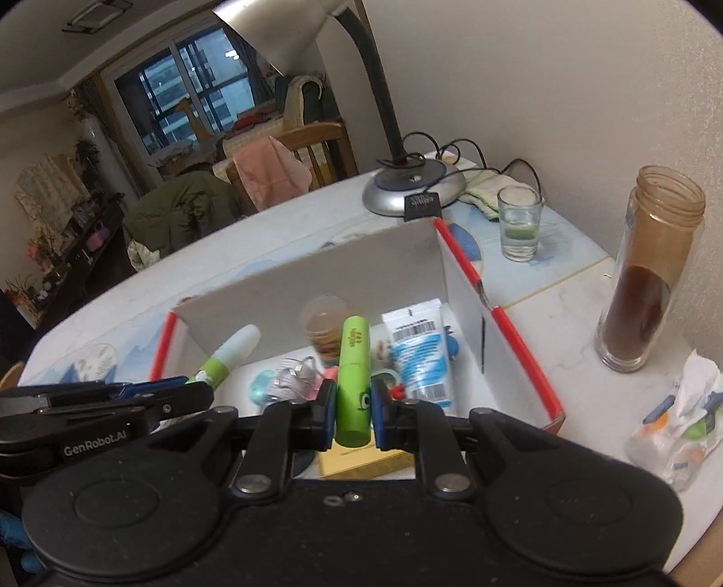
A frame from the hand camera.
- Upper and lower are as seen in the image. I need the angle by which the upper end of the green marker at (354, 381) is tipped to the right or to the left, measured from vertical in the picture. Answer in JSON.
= {"direction": "right", "degrees": 2}
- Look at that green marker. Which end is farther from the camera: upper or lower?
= Upper.
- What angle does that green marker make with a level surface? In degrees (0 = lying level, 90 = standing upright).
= 11°.
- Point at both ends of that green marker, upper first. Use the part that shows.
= (357, 315) and (352, 447)
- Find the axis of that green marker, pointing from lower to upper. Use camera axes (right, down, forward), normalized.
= [0.01, -0.53, 0.85]
